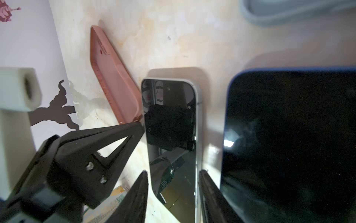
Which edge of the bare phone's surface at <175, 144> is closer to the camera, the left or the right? The right edge
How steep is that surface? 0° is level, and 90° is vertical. 4°
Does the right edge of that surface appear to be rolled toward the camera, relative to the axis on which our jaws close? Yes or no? Yes
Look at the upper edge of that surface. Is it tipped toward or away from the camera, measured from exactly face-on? Toward the camera
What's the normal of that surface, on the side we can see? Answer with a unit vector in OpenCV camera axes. [-0.60, 0.24, -0.76]
